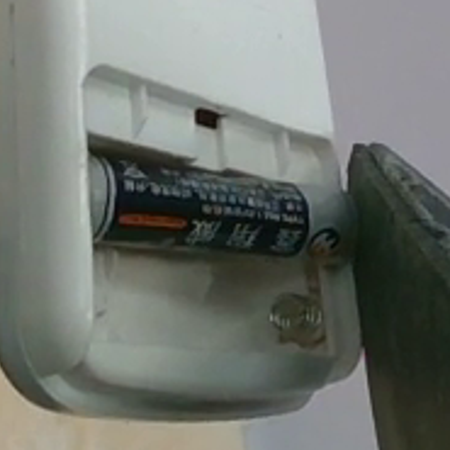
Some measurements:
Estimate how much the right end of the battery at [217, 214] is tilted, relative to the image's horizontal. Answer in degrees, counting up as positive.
-6
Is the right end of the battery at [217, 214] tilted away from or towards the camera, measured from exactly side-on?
away
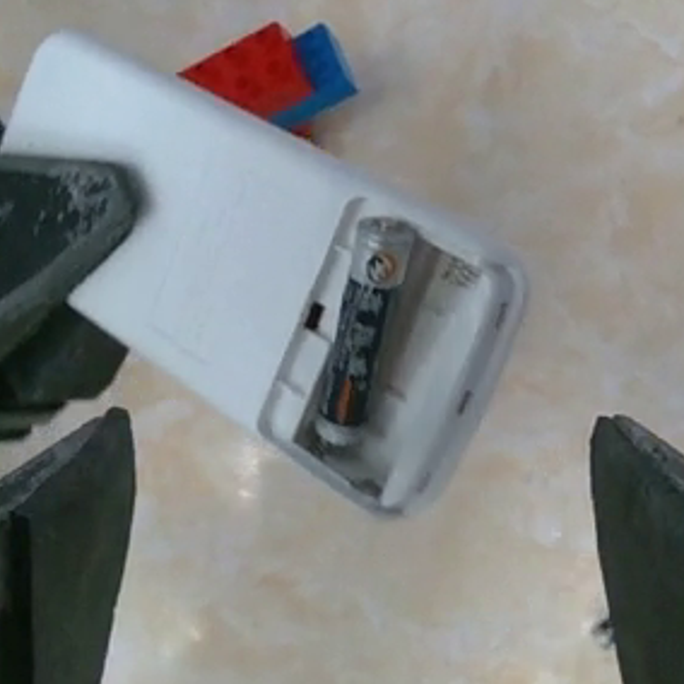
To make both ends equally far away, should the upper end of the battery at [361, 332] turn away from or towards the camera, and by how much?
turn it 15 degrees away from the camera
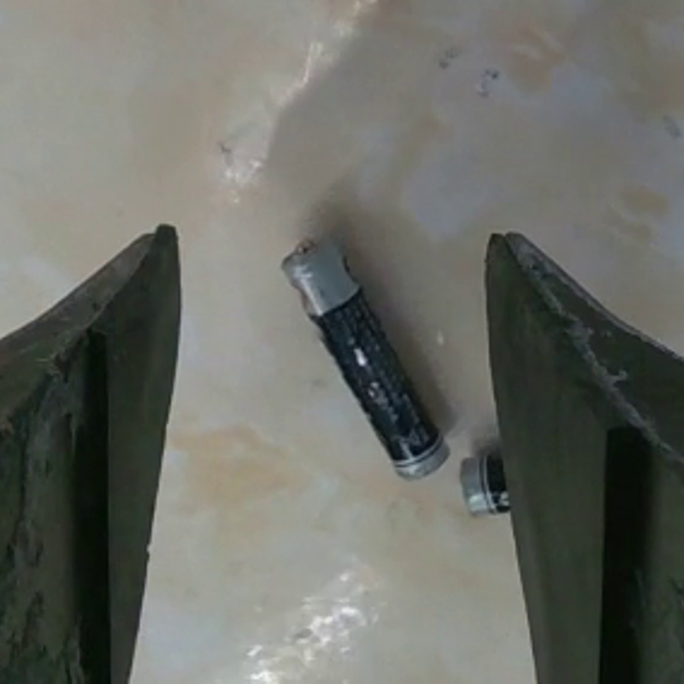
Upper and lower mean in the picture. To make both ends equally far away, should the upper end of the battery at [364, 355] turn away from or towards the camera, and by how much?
turn it 15 degrees away from the camera
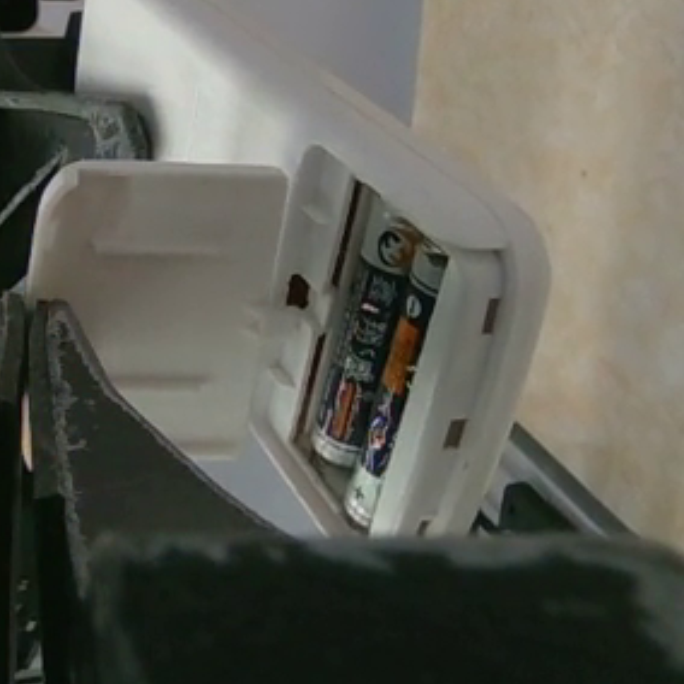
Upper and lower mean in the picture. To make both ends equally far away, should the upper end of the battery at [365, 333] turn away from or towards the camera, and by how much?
turn it 26 degrees away from the camera
